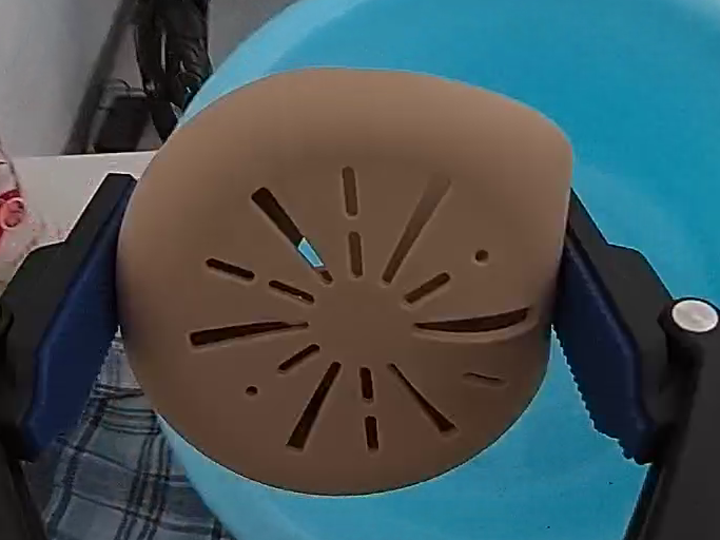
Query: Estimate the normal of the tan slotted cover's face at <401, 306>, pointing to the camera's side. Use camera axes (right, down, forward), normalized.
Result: (0.01, 0.31, -0.95)
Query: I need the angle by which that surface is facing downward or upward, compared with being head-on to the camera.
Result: down by 21 degrees
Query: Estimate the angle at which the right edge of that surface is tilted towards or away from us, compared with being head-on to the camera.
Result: away by 4 degrees
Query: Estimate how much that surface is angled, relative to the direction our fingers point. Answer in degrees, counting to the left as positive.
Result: 3
